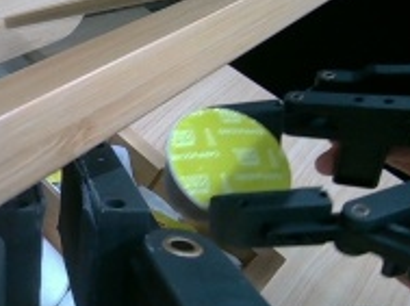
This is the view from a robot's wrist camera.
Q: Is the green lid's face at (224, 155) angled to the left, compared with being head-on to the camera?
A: no
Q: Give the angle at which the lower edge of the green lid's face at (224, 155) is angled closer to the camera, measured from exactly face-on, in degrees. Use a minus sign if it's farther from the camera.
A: 32
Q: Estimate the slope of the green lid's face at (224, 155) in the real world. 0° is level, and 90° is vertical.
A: 14°
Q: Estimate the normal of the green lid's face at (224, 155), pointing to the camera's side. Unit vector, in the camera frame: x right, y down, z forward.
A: [0.40, -0.48, -0.78]
